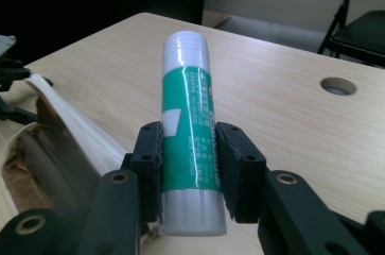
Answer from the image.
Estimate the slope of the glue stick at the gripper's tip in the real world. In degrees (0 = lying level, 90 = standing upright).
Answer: 19°
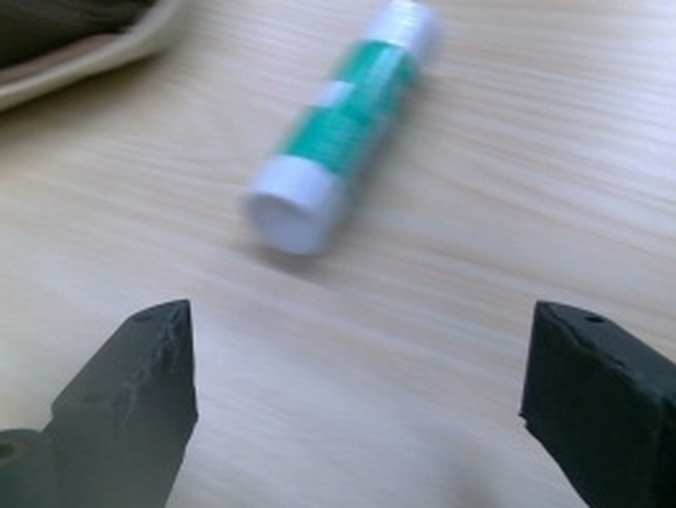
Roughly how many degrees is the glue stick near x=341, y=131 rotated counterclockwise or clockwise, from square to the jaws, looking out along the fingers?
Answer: clockwise by 33°
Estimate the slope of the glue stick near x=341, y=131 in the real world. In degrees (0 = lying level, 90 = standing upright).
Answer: 4°
